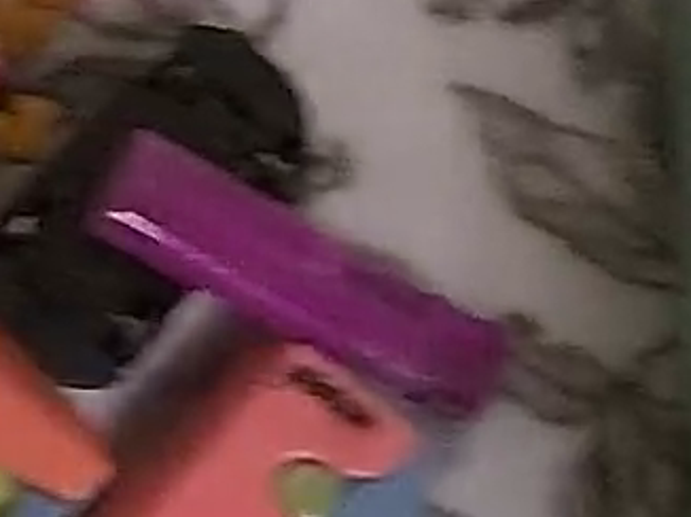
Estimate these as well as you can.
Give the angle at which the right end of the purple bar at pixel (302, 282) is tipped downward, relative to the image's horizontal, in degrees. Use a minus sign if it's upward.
29
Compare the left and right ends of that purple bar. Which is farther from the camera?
the right end
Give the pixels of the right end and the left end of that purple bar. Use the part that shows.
(497, 386) and (110, 174)
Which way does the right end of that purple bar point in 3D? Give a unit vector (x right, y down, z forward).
x=0.80, y=0.45, z=0.40
